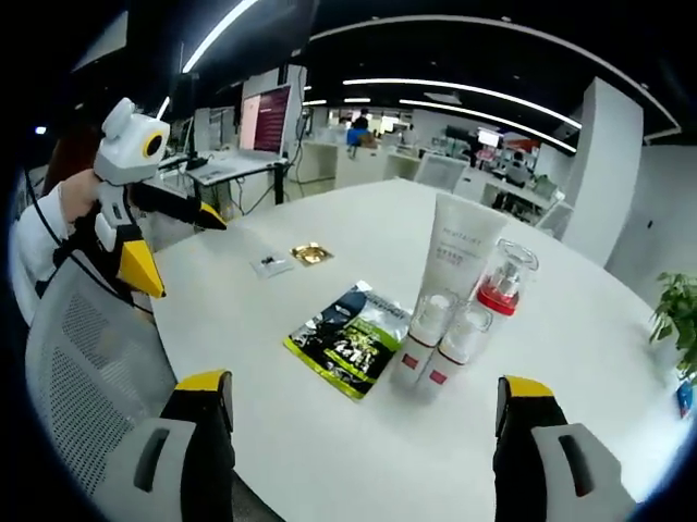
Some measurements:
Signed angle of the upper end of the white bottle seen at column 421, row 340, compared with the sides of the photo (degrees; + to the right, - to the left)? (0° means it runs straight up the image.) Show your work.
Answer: Ends: upper column 442, row 295; lower column 398, row 384
Result: 26
